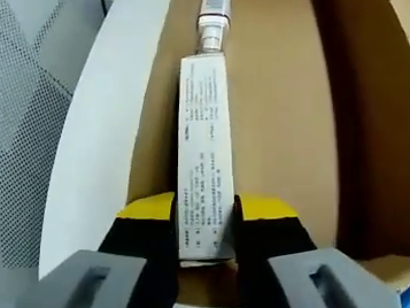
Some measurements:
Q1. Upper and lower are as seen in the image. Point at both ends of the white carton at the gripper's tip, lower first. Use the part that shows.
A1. (x=202, y=261) and (x=206, y=53)

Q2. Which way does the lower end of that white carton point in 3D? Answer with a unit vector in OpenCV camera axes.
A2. x=-0.02, y=0.96, z=-0.29

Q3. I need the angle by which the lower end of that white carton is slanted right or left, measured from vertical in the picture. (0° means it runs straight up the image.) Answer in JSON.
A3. {"direction": "left", "degrees": 1}

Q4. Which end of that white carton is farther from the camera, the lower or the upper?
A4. Upper

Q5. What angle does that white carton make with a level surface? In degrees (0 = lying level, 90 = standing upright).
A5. 4 degrees

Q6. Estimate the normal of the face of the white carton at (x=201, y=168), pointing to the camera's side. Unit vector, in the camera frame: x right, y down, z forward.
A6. x=-0.03, y=-0.29, z=-0.96

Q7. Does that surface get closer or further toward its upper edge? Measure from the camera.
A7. Further

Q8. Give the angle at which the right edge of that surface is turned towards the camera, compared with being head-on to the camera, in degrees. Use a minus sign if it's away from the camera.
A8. 3

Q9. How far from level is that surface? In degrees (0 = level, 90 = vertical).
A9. 6 degrees

